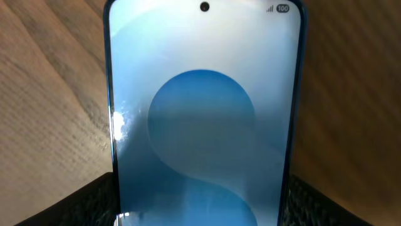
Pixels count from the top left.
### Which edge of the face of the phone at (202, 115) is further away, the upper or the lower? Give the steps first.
Normal (right, down, forward): x=-0.01, y=0.17, z=-0.98
Result: The lower edge

